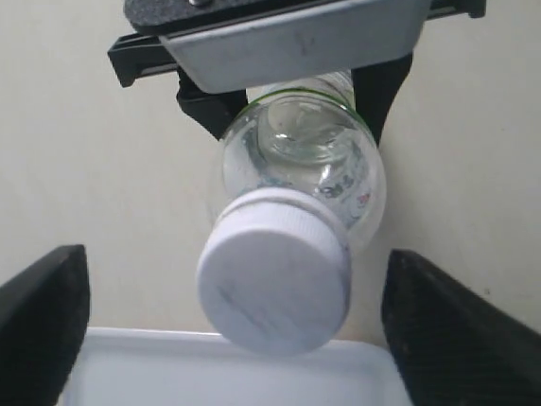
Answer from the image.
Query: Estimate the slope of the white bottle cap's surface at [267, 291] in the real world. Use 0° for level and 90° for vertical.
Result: 23°.
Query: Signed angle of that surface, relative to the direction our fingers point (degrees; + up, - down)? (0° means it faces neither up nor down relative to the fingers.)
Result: 0
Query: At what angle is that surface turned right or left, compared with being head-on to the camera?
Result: 15° left.
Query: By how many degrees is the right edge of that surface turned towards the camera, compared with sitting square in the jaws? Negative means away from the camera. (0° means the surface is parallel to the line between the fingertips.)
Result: 15
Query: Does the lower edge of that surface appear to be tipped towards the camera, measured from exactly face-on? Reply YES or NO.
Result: NO
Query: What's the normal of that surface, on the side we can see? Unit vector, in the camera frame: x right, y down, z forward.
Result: (-0.20, 0.43, -0.88)
